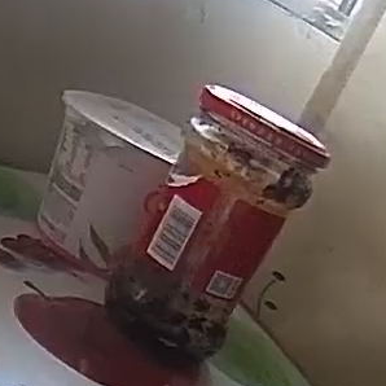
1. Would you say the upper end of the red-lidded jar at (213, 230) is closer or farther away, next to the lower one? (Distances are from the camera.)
closer
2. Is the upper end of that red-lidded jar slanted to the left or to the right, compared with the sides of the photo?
to the right
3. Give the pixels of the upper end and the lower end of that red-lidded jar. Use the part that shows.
(280, 115) and (143, 345)
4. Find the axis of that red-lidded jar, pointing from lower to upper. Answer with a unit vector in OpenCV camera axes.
x=0.48, y=-0.85, z=-0.22
